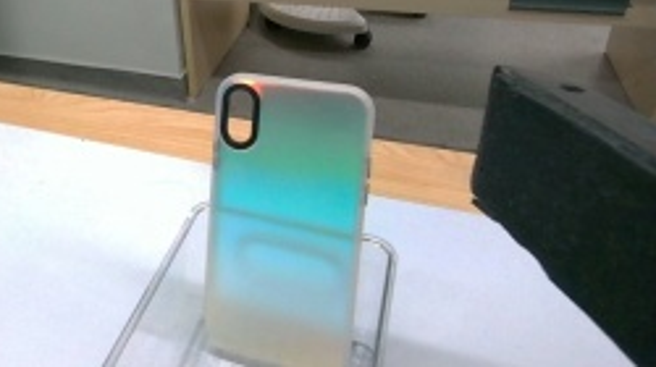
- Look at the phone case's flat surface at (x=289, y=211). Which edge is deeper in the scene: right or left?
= left
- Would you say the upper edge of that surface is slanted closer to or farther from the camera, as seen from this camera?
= closer
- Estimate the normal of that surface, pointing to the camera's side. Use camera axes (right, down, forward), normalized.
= [-0.15, 0.35, -0.93]
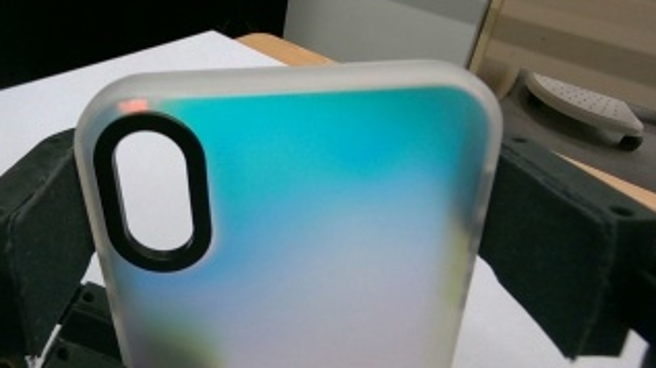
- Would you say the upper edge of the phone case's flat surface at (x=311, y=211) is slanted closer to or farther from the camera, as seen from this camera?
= closer
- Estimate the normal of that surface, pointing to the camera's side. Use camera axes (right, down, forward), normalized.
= [0.19, 0.52, -0.83]
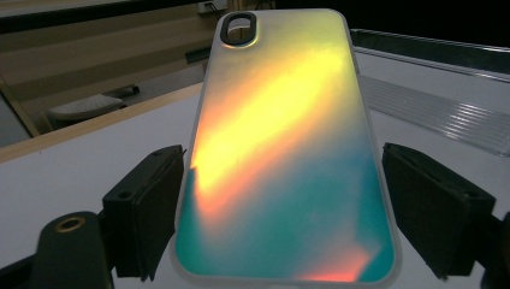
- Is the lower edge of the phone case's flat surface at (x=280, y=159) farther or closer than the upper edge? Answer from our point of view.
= closer
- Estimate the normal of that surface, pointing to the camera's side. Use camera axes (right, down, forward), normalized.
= [-0.06, -0.53, -0.85]
